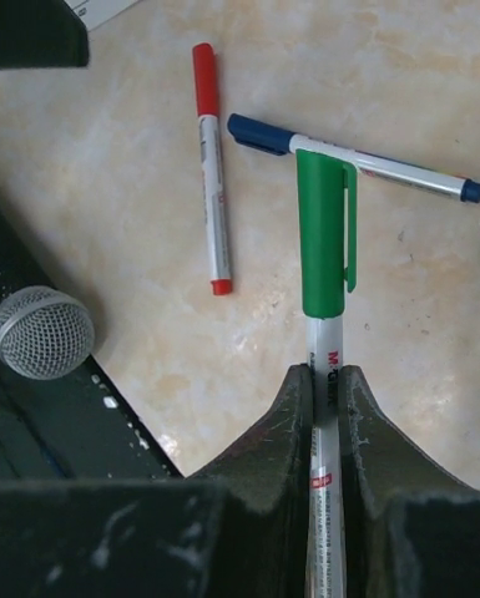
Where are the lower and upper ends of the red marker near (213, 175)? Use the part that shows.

(222, 294) and (203, 44)

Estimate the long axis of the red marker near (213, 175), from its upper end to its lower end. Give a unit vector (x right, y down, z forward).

(0.08, 0.99, -0.13)

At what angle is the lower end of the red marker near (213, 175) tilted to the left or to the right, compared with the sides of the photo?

To the right by 4°.

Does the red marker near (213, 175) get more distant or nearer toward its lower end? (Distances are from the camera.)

Nearer.

